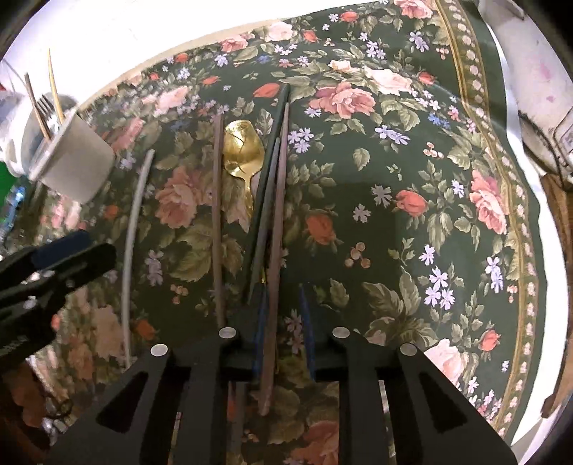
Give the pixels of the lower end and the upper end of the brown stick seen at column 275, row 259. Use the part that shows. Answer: column 266, row 415 and column 286, row 102
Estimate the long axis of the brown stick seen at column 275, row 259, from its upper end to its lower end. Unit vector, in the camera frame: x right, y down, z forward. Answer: (-0.05, 0.95, -0.30)
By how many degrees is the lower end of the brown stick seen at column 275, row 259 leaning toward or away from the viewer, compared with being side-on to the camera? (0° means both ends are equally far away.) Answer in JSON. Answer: {"direction": "toward", "degrees": 18}
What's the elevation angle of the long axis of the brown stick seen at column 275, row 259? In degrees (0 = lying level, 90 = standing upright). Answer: 0°
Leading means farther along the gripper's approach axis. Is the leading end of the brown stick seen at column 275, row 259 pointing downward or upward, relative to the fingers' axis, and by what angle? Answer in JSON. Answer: {"direction": "up", "degrees": 59}
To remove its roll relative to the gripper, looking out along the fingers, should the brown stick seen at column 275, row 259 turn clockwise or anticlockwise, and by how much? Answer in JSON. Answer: {"turn": "anticlockwise", "degrees": 4}
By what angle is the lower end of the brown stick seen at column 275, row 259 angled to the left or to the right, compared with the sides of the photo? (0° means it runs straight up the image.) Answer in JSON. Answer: {"direction": "left", "degrees": 4}
